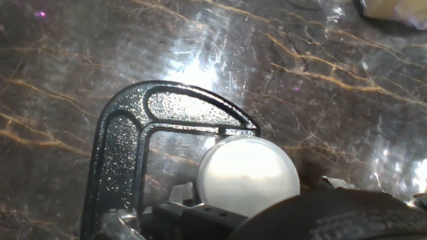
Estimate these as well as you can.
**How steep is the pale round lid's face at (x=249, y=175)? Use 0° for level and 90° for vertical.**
3 deg

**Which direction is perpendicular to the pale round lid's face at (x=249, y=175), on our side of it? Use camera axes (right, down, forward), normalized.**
(0.06, -0.09, -0.99)

